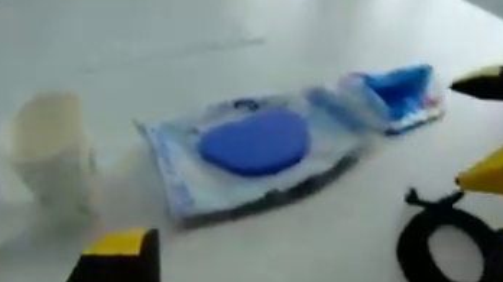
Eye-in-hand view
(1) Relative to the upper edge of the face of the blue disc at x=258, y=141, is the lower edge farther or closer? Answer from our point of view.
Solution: Closer.
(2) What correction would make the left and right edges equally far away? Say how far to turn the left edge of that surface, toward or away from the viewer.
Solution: Turn it away from the viewer by 5°.
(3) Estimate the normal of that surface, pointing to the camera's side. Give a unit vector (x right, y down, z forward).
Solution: [0.04, -0.77, -0.63]
